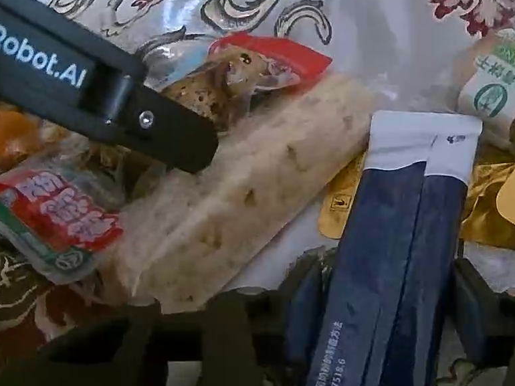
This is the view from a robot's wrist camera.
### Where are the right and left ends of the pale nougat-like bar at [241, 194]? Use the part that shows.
[367, 86] and [120, 305]

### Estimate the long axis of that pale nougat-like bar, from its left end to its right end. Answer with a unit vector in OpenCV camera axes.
[0.67, -0.60, 0.43]

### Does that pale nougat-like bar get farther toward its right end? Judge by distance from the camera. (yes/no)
Yes.

